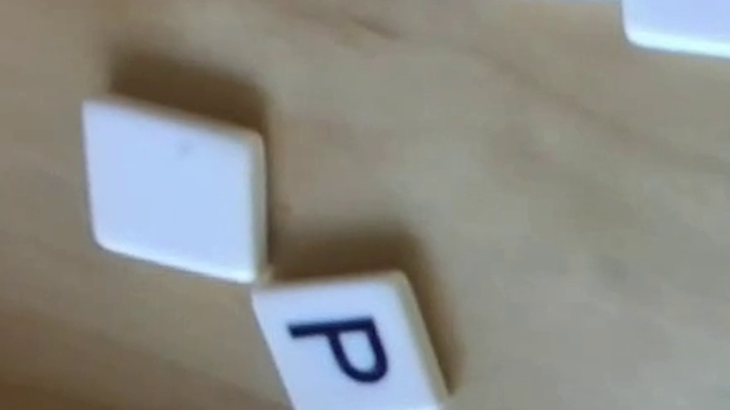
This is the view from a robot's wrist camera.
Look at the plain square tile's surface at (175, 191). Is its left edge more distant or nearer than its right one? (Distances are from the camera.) more distant
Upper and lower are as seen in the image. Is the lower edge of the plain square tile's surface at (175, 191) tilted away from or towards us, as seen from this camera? away from us
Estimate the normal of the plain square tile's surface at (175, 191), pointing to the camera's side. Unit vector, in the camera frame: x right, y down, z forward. x=-0.46, y=0.23, z=-0.86
